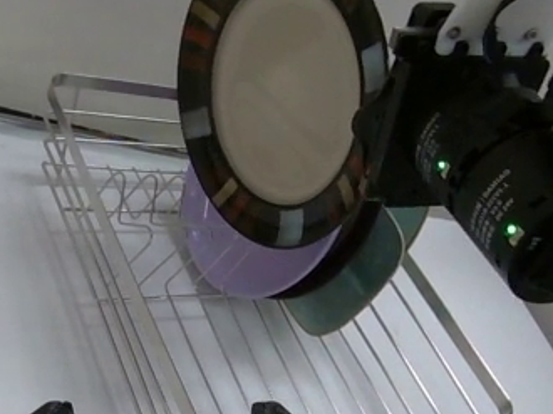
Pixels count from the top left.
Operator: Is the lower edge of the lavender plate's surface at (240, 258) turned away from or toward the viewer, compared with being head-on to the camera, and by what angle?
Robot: Toward the viewer by 4°
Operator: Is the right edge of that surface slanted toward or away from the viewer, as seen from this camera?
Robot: Toward the viewer
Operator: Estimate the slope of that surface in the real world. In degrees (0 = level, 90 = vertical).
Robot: 80°
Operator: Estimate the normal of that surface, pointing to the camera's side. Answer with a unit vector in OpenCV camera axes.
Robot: x=-0.64, y=-0.11, z=-0.76
